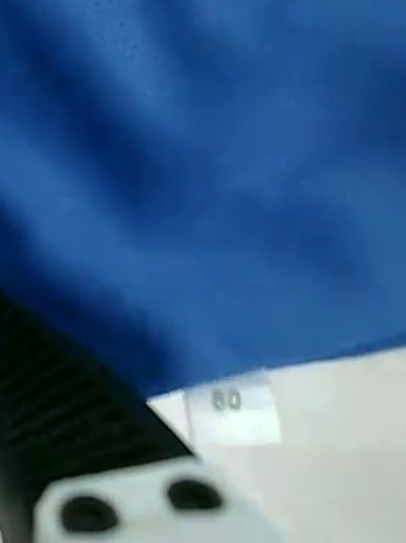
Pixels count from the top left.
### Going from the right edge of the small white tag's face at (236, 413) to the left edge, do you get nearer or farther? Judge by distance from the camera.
Nearer

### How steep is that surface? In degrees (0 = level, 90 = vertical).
2 deg

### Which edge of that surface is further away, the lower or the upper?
Lower

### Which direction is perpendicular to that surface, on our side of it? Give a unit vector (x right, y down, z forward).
(0.20, 0.32, -0.93)

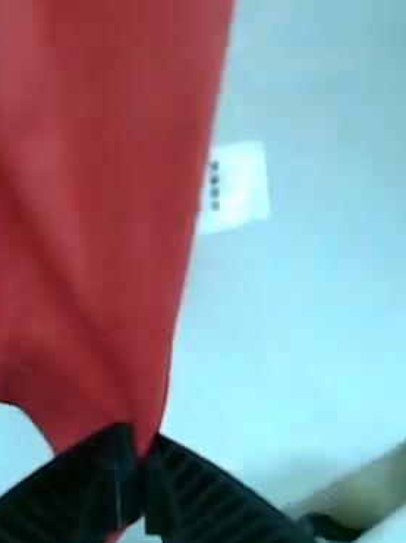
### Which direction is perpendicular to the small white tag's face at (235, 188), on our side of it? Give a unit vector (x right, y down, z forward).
(0.16, 0.37, -0.91)

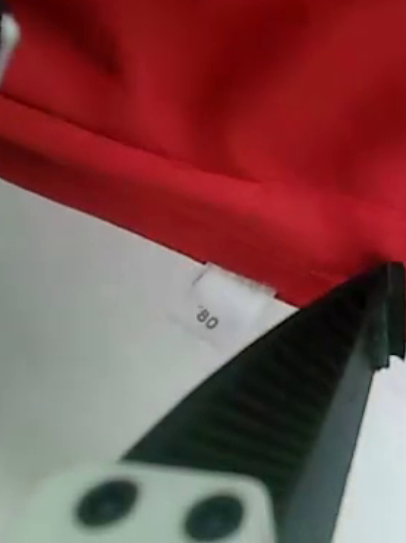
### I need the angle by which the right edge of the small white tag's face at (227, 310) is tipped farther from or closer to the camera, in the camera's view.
Closer by 21 deg

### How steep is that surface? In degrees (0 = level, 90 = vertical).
0 deg

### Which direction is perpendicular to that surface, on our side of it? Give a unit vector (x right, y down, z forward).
(-0.34, 0.48, -0.81)

